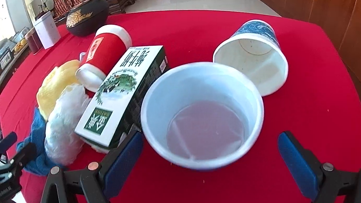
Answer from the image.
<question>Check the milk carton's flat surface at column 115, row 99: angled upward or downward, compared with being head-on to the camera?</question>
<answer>Up.</answer>
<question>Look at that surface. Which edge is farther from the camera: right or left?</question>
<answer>Left.</answer>
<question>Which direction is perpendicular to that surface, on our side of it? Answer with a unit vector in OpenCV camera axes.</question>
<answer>x=-0.22, y=-0.59, z=-0.78</answer>
